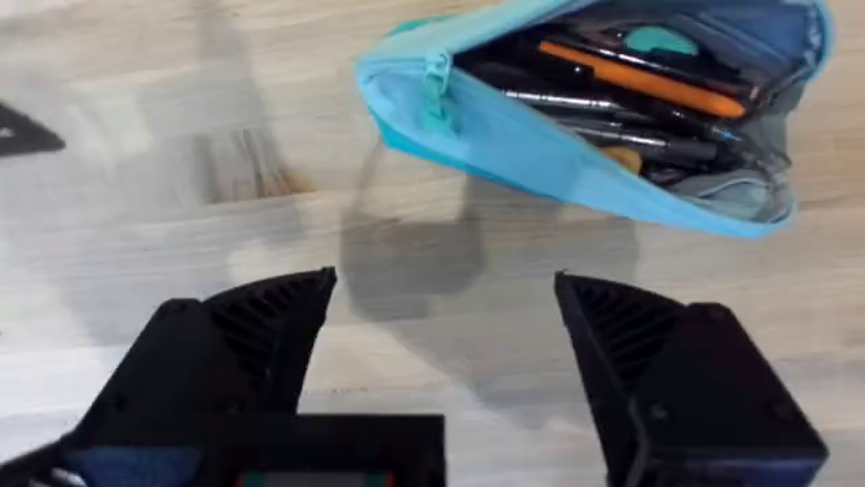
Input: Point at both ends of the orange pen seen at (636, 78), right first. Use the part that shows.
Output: (743, 115) and (538, 44)
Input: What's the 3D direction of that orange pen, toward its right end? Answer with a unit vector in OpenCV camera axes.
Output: (0.96, 0.28, 0.10)
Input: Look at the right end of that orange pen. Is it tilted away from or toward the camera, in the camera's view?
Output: Away from the camera.
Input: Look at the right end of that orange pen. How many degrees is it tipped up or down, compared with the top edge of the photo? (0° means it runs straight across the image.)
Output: 19 degrees down.
